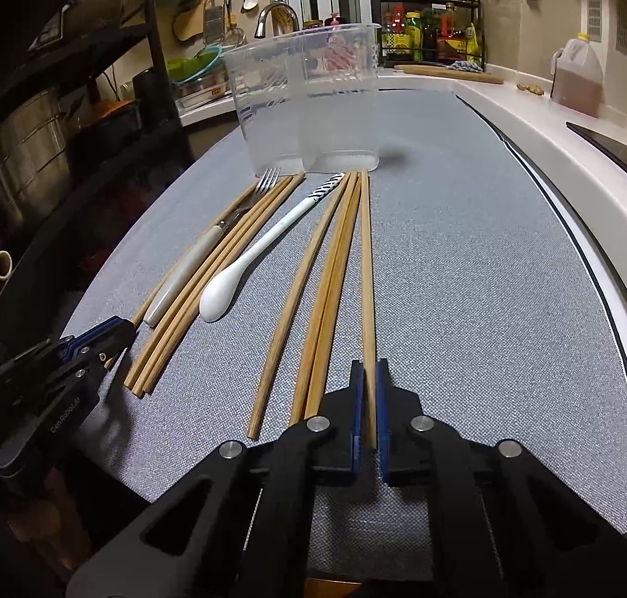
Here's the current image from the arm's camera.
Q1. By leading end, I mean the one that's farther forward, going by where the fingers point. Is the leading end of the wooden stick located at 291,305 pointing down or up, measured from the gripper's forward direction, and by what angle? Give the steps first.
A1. Ends: upper 345,174; lower 249,438
Axis, lower to upper (right, down, forward): [0.25, -0.78, 0.57]
Fingers: [0.18, -0.25, 0.95]
Result: up by 38 degrees

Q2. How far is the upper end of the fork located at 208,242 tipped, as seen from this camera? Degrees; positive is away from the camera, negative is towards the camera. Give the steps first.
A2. Ends: upper 282,171; lower 145,322
Axis, lower to upper (right, down, forward): [0.36, -0.73, 0.58]
Result: 38

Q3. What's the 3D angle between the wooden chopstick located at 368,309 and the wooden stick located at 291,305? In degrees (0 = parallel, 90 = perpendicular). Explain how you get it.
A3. Ends: upper 364,169; lower 371,448
Axis, lower to upper (right, down, forward): [0.10, -0.77, 0.64]
Other ends: upper 345,174; lower 249,438
Other axis, lower to upper: [0.25, -0.78, 0.57]
Result: 9 degrees

